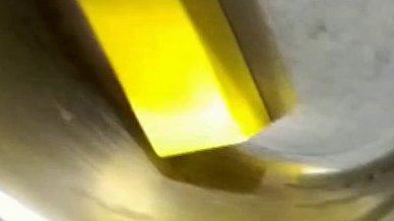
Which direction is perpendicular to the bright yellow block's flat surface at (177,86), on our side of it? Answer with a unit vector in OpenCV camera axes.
(-0.36, 0.20, -0.91)
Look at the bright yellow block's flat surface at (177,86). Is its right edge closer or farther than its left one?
Closer.
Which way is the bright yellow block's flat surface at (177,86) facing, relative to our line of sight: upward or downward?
Downward.
